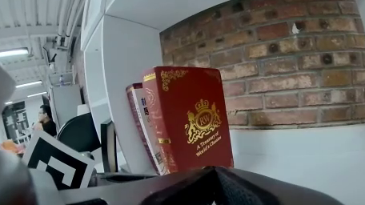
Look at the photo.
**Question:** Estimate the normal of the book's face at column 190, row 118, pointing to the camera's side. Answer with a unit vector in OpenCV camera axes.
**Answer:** x=0.49, y=-0.05, z=-0.87

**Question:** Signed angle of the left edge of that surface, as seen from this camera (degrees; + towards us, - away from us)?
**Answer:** 33

